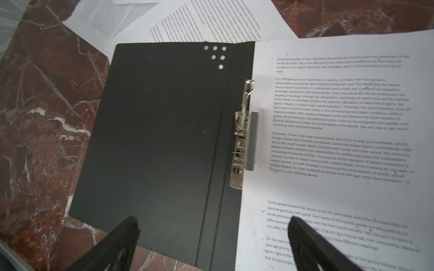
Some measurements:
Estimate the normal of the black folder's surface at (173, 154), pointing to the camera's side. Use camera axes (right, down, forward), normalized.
[-0.20, -0.19, -0.96]
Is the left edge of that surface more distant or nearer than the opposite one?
more distant
